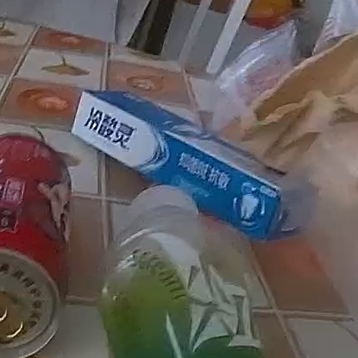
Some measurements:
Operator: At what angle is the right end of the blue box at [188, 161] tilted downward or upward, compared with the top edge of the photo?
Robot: Down by 30 degrees.
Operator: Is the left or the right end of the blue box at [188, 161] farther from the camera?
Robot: Left.
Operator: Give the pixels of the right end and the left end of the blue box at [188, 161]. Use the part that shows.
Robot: [298, 224] and [79, 99]
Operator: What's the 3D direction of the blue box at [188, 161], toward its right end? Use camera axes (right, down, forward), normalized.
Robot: x=0.66, y=0.40, z=-0.64
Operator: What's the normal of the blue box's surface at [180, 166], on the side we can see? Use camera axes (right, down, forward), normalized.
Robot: x=-0.68, y=0.00, z=-0.74
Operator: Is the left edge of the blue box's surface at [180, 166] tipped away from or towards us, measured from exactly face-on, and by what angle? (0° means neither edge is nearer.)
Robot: Away by 42 degrees.
